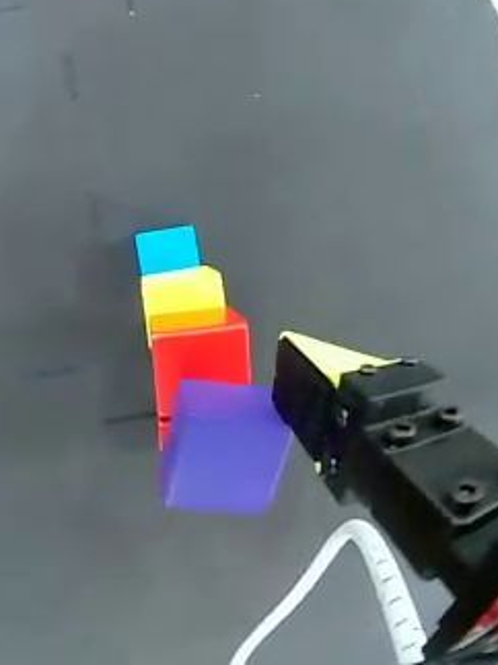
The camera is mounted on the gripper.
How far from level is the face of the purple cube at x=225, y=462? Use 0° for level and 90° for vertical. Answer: 4 degrees.
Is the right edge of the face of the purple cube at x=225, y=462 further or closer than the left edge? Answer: Further.
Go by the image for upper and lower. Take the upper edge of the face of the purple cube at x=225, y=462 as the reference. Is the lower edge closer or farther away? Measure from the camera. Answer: Farther away.
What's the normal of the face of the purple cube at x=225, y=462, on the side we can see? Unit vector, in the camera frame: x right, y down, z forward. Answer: [0.19, 0.25, -0.95]
